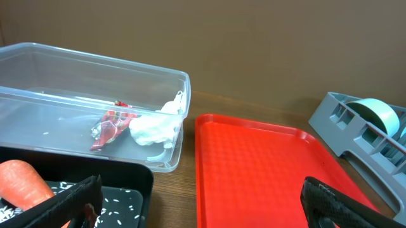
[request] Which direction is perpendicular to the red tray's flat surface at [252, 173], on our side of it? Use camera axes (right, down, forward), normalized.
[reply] (0.21, -0.85, -0.49)
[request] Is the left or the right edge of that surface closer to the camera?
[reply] the left edge
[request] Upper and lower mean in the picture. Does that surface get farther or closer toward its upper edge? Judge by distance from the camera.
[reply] farther
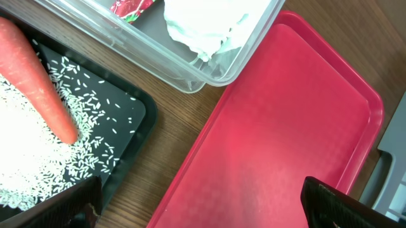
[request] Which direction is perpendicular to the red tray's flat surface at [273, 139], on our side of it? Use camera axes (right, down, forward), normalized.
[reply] (0.31, 0.07, -0.95)
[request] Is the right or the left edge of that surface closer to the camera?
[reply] the left edge
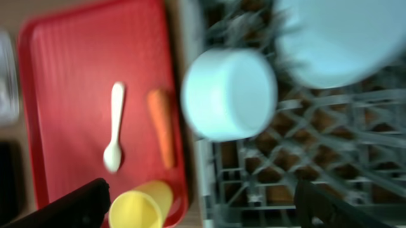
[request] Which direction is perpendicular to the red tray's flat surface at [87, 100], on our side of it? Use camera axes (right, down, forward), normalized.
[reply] (-0.17, 0.01, -0.98)
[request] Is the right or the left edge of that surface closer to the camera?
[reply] the right edge
